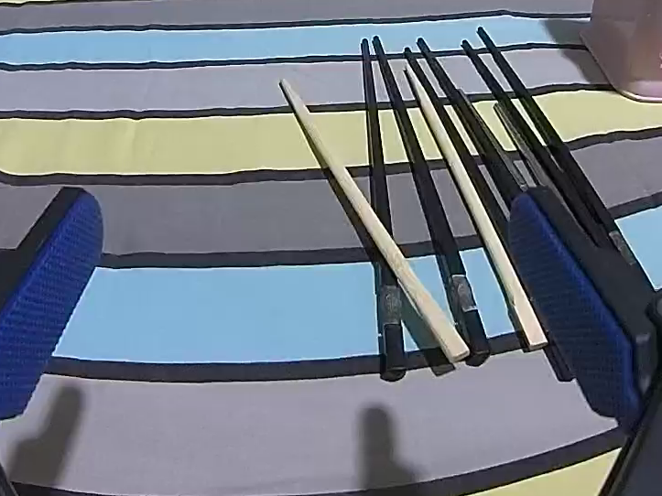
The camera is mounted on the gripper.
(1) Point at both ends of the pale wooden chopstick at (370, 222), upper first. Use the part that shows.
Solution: (279, 82) and (463, 359)
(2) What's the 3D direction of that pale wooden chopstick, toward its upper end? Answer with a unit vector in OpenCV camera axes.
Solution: x=-0.37, y=-0.68, z=0.64
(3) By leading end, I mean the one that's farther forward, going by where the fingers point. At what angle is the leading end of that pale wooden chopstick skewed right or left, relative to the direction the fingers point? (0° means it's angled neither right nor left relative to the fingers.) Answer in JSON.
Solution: {"direction": "left", "degrees": 19}
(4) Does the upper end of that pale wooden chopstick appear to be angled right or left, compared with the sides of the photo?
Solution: Left
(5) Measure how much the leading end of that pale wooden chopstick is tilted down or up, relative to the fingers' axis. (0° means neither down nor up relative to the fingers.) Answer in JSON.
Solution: {"direction": "up", "degrees": 9}
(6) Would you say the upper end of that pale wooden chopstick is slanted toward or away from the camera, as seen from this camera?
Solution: Away
